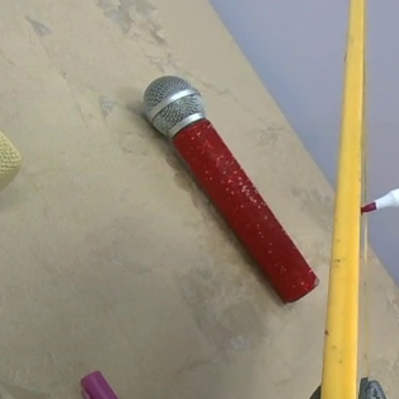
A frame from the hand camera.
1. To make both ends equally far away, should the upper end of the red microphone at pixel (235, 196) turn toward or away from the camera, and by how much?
Turn it toward the camera by 6°.
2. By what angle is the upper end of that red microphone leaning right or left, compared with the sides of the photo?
Left by 35°.
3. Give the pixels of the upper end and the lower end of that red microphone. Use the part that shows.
(153, 81) and (305, 295)
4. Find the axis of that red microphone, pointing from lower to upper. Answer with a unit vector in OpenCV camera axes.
x=-0.56, y=-0.82, z=0.13
